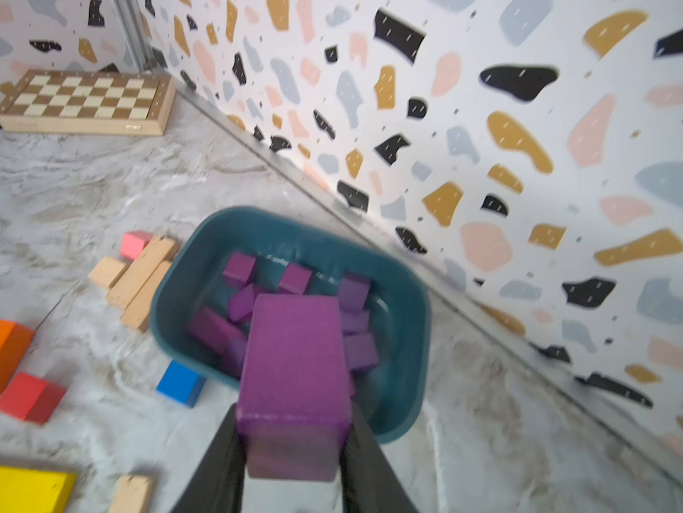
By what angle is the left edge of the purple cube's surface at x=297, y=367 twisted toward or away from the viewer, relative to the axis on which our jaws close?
toward by 2°
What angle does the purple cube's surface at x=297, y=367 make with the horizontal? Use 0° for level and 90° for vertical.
17°
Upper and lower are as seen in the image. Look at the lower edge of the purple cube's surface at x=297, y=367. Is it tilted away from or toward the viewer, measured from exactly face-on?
toward
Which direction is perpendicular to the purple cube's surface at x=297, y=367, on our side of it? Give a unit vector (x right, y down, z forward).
[0.14, -0.76, -0.64]
